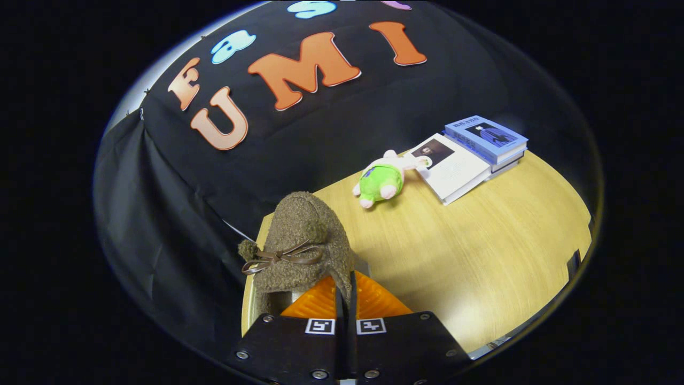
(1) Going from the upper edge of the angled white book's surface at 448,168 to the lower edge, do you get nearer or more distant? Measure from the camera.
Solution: Nearer
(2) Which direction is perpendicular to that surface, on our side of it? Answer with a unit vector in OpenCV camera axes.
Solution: (-0.64, -0.56, -0.52)
